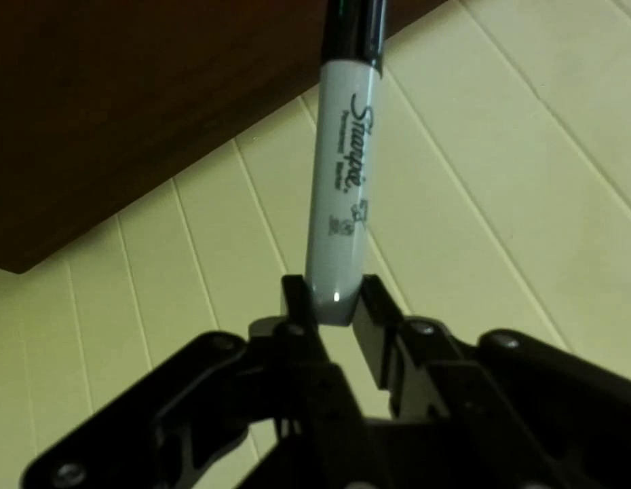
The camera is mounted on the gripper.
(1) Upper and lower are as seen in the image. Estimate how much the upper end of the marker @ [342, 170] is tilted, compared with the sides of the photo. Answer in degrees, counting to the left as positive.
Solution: -4
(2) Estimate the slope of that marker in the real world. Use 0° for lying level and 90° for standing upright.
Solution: 49 deg
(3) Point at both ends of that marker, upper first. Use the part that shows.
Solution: [355, 0] and [330, 324]
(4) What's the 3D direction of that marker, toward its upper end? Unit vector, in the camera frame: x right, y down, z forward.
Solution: x=0.07, y=-0.99, z=-0.10
